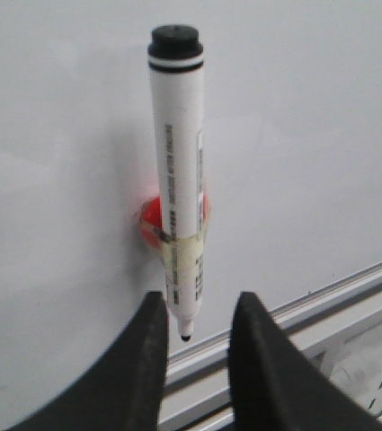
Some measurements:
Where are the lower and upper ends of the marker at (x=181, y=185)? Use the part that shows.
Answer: (x=187, y=340) and (x=174, y=25)
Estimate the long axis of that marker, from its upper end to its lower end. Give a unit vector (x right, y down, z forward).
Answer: (0.02, 0.81, 0.59)
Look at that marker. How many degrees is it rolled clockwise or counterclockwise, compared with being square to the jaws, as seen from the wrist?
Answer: CCW by 3°
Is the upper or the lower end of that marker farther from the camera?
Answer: Lower
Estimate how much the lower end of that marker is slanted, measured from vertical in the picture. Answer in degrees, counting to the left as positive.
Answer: -2
